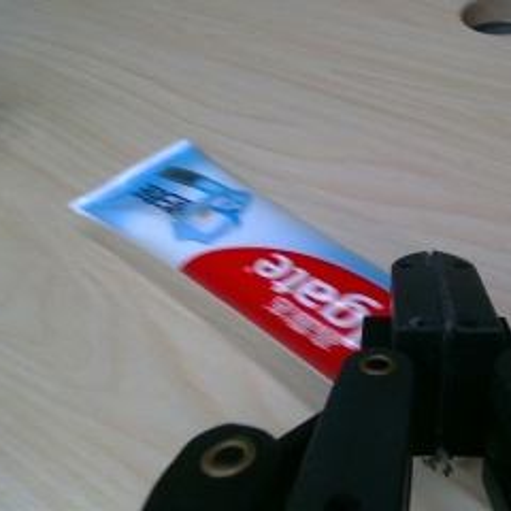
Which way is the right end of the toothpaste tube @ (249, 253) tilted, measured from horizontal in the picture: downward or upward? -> downward
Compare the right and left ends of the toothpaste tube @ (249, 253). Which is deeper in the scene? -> the left end
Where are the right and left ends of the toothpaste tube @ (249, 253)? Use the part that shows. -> (372, 336) and (107, 156)
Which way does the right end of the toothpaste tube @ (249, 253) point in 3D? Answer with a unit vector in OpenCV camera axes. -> (0.60, 0.42, -0.68)
